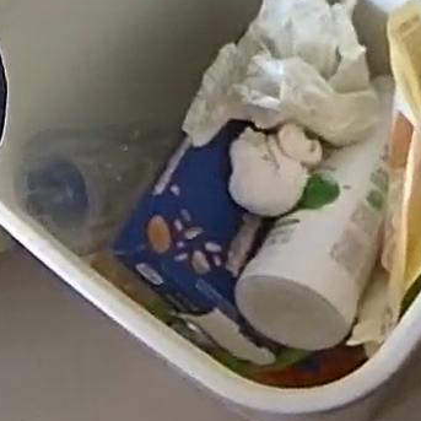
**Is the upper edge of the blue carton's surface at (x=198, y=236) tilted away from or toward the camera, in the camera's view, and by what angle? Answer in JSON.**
{"direction": "away", "degrees": 11}

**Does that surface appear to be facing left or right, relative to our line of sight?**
right

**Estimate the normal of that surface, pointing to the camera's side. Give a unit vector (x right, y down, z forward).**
[0.63, -0.17, -0.76]

